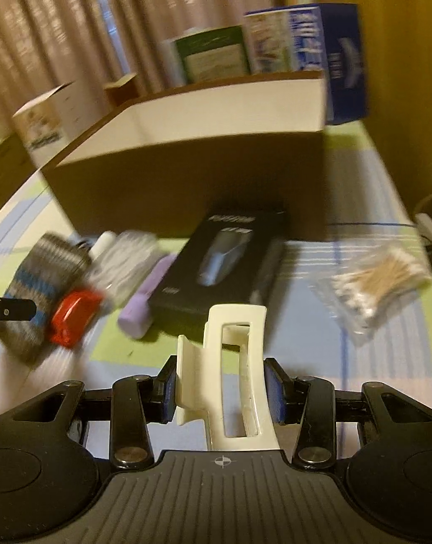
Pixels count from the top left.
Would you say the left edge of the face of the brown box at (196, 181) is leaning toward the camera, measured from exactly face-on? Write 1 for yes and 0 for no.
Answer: 0
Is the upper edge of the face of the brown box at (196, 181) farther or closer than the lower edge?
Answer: closer
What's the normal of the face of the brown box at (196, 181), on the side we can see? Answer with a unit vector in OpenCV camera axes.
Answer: (-0.29, 0.74, -0.61)
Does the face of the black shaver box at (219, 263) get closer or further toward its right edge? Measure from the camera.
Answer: closer
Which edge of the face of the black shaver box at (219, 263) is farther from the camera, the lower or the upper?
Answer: the upper edge
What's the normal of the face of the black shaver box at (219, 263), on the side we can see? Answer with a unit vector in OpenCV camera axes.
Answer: (-0.23, -0.69, -0.69)
